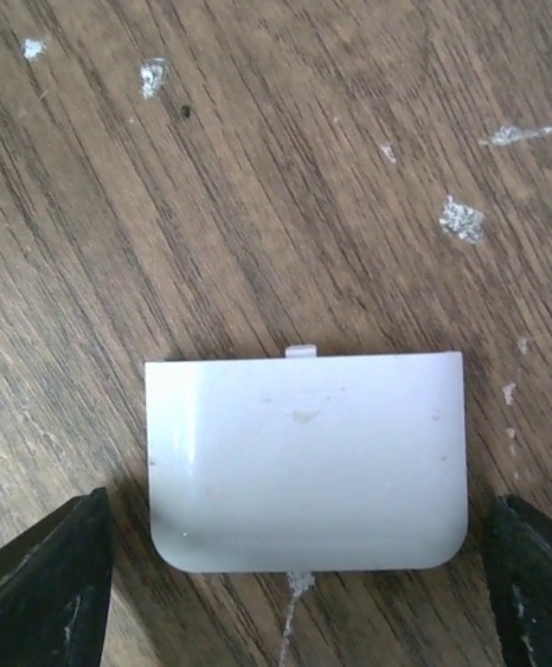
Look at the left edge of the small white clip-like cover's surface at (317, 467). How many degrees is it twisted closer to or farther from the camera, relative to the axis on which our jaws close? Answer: 1 deg farther
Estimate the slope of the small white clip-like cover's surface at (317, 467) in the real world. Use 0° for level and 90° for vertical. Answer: 4 deg
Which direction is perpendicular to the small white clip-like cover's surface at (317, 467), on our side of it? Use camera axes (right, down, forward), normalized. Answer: [-0.09, 0.07, -0.99]
